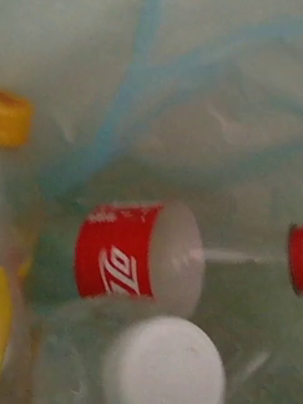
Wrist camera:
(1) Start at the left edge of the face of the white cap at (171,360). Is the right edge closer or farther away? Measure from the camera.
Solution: farther away
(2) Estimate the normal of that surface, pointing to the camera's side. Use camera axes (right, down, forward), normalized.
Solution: (0.37, -0.26, -0.89)
